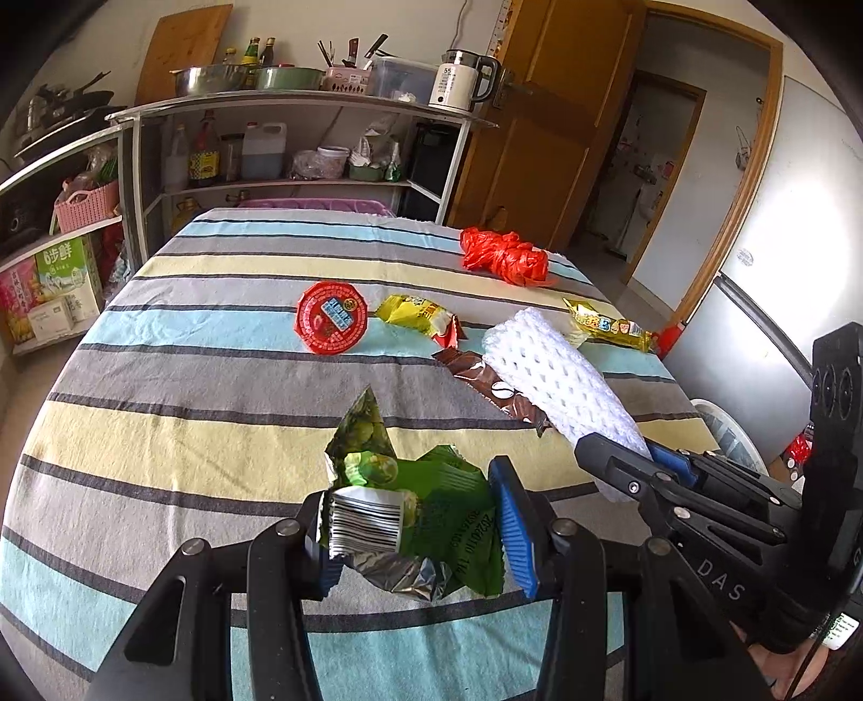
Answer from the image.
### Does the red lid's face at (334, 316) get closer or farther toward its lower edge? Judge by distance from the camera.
Farther

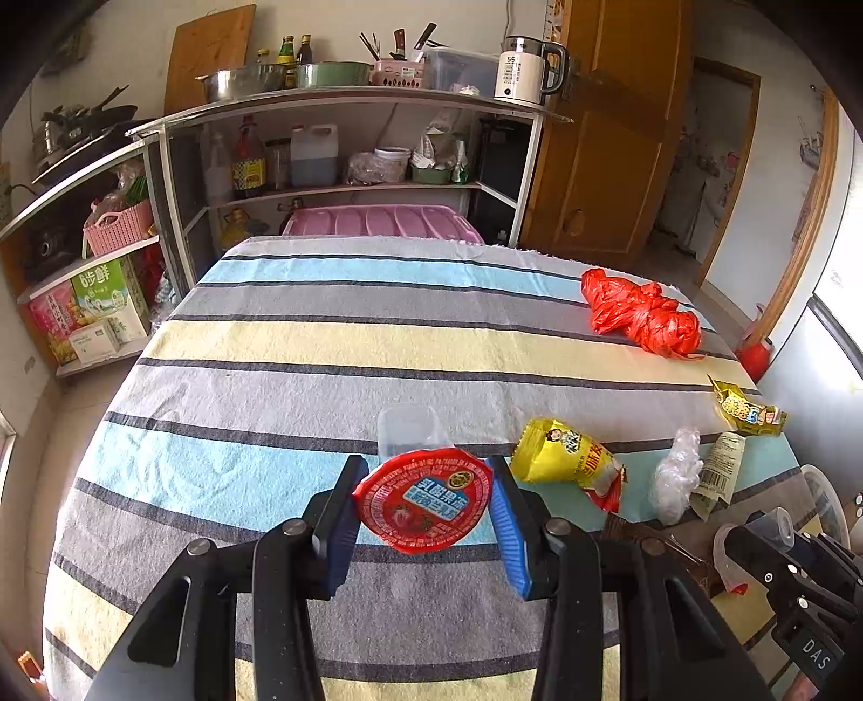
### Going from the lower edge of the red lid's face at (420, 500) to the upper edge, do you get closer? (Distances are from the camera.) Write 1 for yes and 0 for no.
1

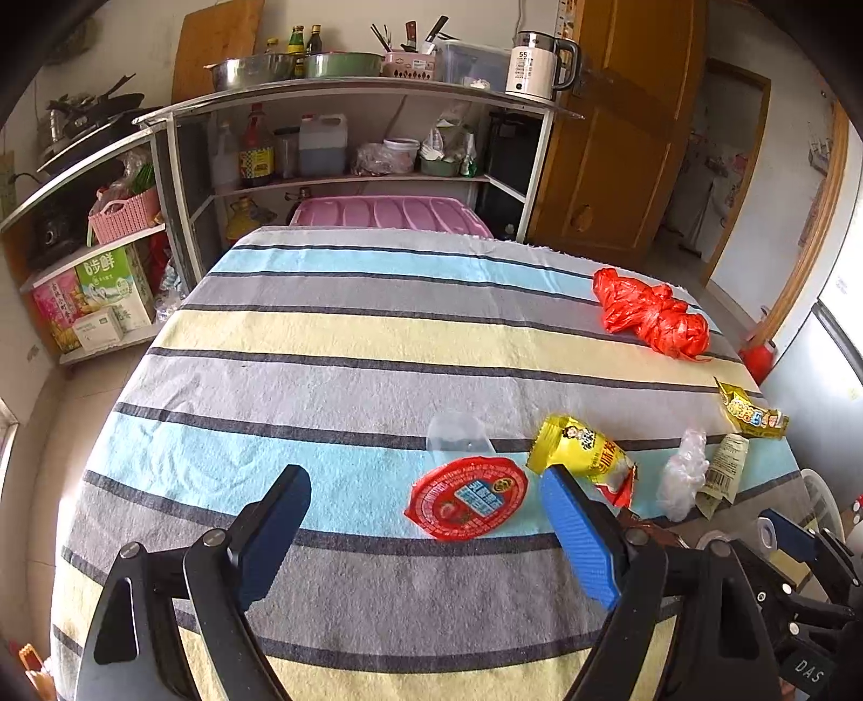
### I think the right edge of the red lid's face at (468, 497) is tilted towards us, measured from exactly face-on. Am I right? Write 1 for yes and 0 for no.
0

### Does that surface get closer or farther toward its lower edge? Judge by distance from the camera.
Farther

